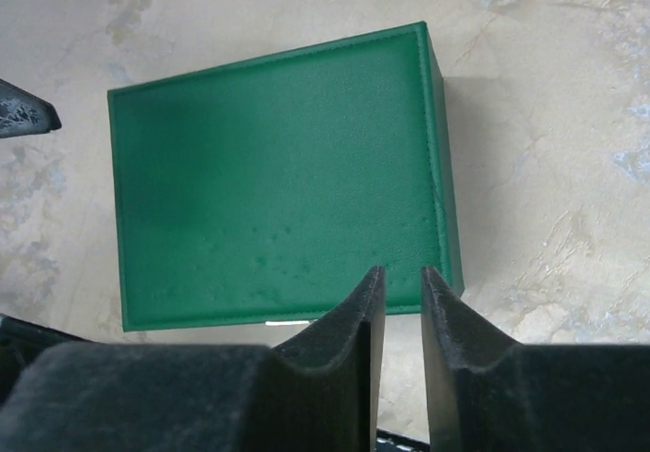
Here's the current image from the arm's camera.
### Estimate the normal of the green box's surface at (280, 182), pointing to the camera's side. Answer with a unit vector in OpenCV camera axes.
[-0.39, -0.03, -0.92]

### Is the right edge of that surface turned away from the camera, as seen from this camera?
no

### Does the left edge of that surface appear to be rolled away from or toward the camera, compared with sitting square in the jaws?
away from the camera

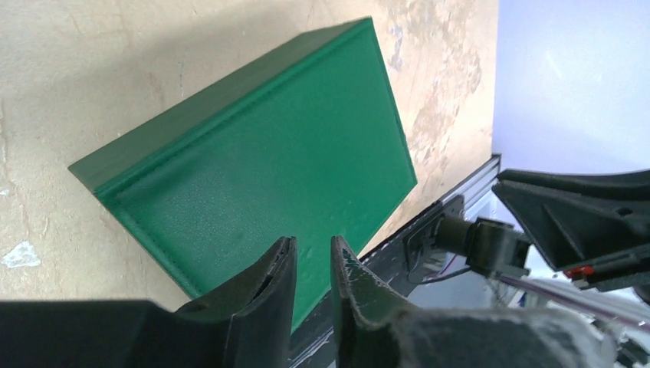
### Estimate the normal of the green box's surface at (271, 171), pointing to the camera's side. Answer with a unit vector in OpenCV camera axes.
[0.68, 0.15, -0.72]

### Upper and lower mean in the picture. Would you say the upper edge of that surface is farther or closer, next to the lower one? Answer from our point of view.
closer

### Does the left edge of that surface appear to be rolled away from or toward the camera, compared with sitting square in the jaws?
toward the camera

